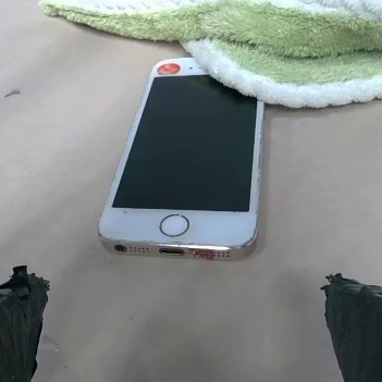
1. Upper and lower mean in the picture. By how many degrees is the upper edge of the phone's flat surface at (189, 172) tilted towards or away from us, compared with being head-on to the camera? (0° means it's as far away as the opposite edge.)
48 degrees away from us
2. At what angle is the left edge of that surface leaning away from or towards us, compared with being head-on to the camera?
7 degrees away from us
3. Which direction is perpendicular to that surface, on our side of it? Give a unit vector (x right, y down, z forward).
x=-0.07, y=-0.71, z=-0.70
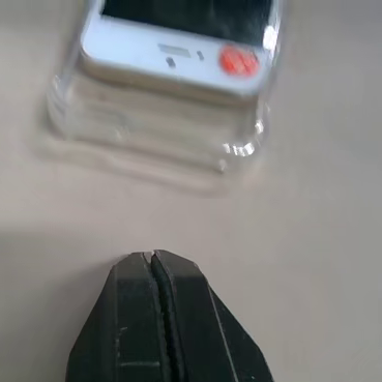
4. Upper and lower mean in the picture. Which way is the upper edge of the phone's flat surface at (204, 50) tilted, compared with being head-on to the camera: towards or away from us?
away from us
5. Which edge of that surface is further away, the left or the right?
the right edge
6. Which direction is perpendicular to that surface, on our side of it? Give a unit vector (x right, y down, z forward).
x=0.18, y=-0.44, z=-0.88
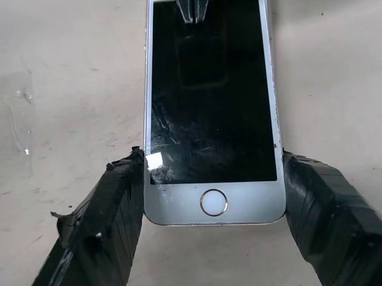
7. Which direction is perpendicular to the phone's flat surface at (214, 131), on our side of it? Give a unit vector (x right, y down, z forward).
x=-0.10, y=-0.22, z=-0.97
